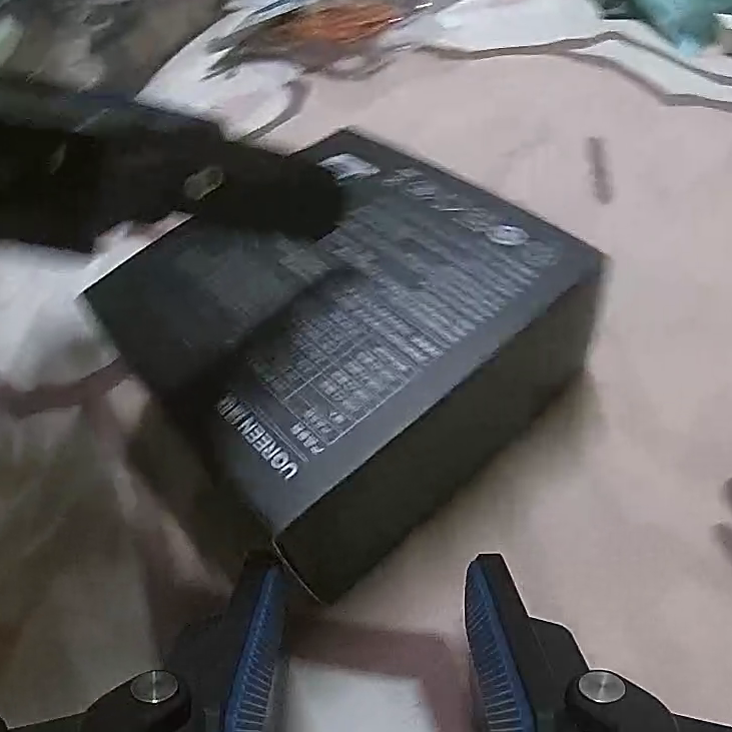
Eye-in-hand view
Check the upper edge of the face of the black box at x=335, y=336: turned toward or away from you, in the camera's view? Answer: Away from me.
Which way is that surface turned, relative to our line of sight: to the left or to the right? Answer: To the left.
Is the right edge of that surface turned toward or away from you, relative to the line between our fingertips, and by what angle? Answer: 8 degrees toward me.
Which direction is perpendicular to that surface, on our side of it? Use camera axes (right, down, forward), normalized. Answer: (-0.15, -0.57, -0.81)
